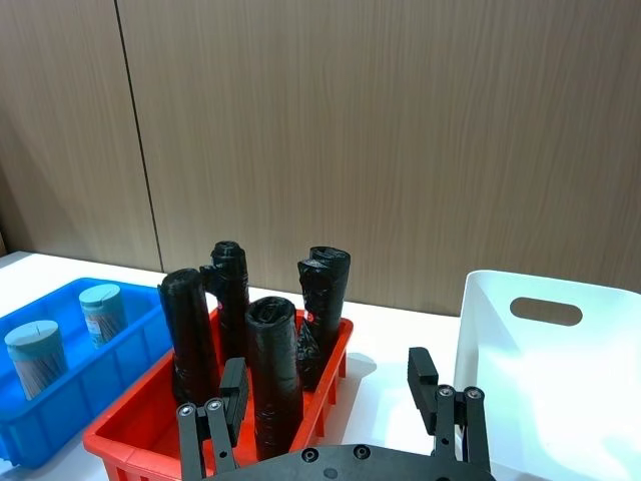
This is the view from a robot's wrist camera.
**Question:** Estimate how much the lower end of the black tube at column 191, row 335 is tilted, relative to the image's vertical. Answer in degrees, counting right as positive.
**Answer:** 7

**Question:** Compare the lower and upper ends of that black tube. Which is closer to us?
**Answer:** Upper.

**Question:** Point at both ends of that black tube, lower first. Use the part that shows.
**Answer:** column 200, row 405 and column 183, row 269

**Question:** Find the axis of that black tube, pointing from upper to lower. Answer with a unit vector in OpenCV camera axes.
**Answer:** (0.01, 0.96, 0.29)

